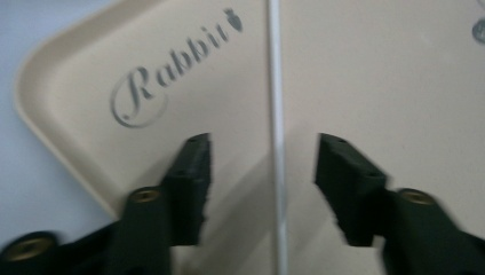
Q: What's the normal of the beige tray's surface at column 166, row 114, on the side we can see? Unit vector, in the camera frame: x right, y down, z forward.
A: x=0.12, y=-0.38, z=-0.92
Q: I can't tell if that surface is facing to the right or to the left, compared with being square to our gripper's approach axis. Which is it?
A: right
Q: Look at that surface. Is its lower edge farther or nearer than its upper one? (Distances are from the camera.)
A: nearer
